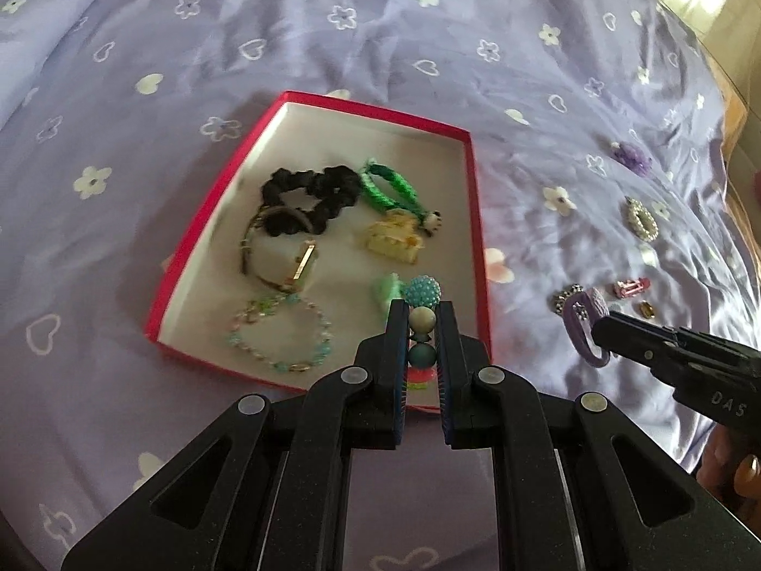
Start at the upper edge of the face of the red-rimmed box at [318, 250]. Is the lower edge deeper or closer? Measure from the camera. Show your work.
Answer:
Normal (right, down, forward): [0.18, -0.49, -0.85]
Result: closer
